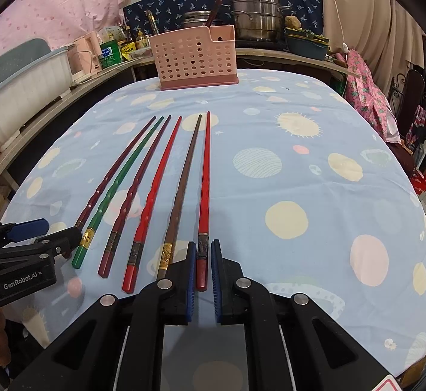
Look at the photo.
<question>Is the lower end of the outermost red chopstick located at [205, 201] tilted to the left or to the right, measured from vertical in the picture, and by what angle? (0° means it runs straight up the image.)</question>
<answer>2° to the left</answer>
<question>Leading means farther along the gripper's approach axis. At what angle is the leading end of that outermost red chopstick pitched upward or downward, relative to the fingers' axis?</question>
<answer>38° upward</answer>
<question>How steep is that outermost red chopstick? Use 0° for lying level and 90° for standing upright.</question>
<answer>0°</answer>
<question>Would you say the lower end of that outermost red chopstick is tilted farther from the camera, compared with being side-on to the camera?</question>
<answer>no</answer>
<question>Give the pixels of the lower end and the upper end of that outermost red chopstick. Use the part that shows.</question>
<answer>[201, 291] and [208, 111]</answer>
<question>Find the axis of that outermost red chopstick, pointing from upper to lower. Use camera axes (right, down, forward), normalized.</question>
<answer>(-0.01, 0.77, -0.64)</answer>
